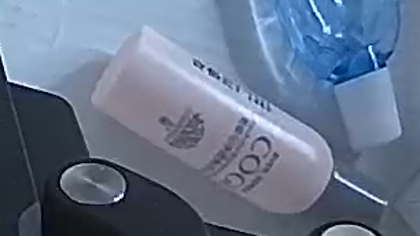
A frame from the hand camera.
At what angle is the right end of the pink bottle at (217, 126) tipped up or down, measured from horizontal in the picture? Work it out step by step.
Ends: right (322, 194); left (112, 57)
Result: 33 deg down.
